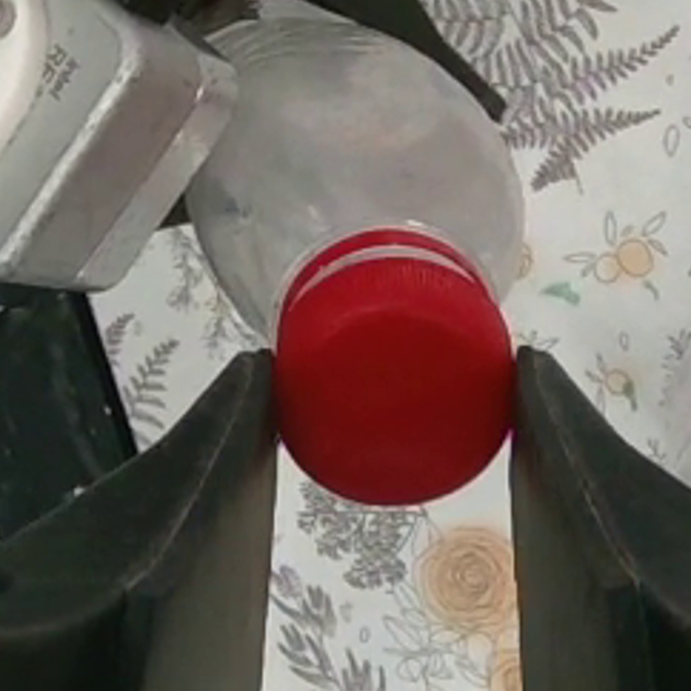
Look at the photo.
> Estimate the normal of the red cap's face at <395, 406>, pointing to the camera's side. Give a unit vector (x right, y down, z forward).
(0.02, 0.43, -0.90)
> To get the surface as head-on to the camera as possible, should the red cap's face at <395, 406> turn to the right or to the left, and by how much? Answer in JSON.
{"turn": "left", "degrees": 4}
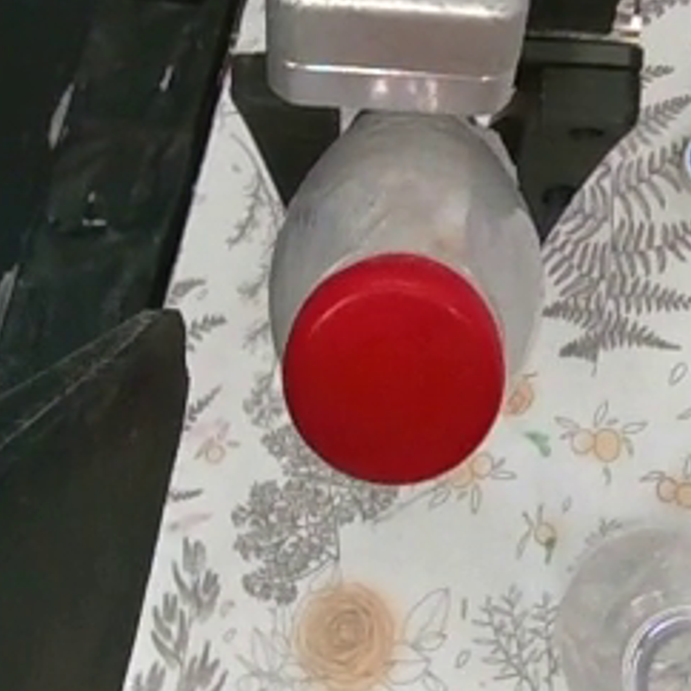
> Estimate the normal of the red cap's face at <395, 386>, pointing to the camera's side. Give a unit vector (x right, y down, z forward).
(-0.06, 0.31, -0.95)
